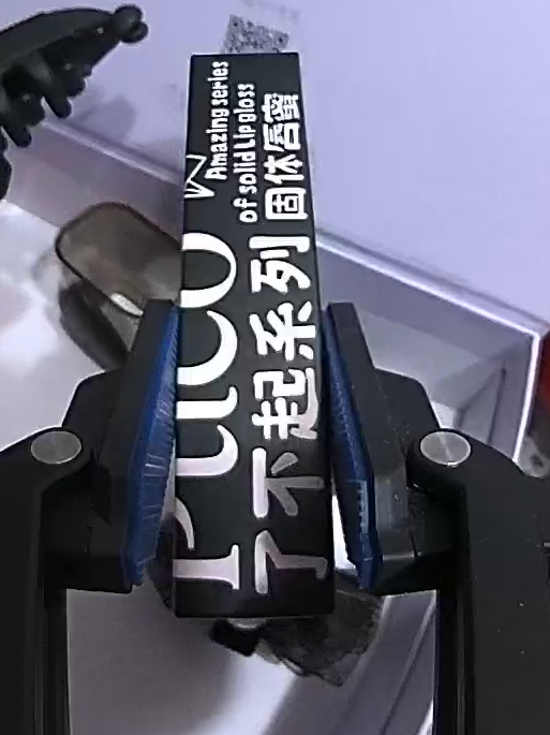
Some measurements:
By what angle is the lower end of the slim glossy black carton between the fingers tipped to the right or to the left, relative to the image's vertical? 1 deg left
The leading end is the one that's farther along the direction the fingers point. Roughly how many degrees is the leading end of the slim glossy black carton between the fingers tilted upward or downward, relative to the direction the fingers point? 38 deg up
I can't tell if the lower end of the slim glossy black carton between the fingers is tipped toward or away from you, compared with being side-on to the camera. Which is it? toward
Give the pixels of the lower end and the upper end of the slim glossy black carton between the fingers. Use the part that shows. x=248, y=621 and x=256, y=52
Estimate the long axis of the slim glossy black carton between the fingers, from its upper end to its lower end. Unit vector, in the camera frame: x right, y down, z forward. [0.00, 0.95, -0.30]
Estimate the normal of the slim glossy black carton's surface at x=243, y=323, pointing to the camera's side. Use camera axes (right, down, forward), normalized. [0.00, -0.30, -0.95]
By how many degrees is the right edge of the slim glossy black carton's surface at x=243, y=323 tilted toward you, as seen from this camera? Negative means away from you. 3
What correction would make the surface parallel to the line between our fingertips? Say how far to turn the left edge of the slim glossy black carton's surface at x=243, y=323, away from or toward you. turn it 2 deg toward me
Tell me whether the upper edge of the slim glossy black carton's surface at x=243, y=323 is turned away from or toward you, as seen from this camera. away
